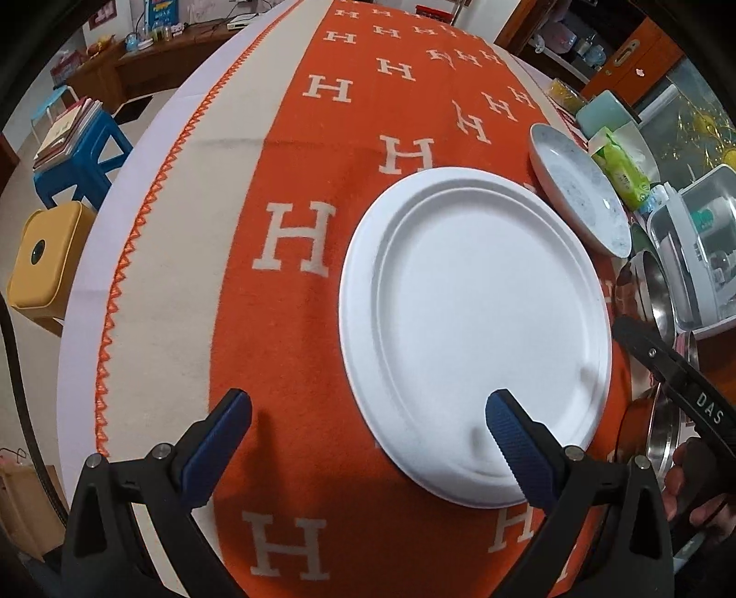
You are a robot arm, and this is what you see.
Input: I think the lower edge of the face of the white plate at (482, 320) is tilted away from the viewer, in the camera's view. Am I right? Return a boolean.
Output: false
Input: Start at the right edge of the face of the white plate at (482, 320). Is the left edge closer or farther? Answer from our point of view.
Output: closer
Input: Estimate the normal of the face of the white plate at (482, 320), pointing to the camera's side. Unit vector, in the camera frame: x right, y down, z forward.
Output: [0.24, -0.29, -0.93]
